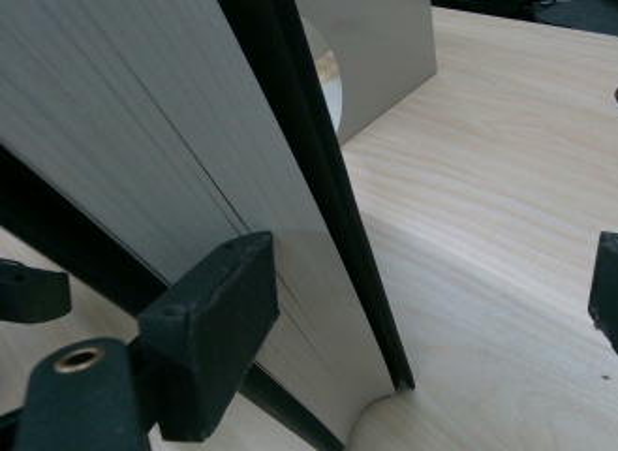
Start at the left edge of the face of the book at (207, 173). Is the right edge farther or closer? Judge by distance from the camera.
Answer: Farther.
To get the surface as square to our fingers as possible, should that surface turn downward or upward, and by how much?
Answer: Turn it up by 15 degrees.
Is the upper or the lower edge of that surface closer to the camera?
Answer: Upper.
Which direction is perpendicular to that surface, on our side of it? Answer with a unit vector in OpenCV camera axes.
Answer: (0.42, 0.45, -0.79)
